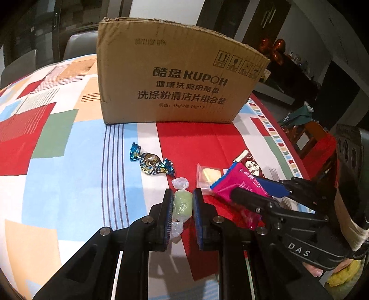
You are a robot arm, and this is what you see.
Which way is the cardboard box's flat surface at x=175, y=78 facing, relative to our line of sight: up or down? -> Down.
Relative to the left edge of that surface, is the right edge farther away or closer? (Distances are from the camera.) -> Farther away.
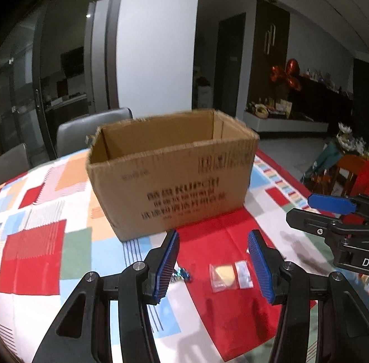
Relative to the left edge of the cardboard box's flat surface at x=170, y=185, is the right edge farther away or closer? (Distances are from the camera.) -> Farther away.
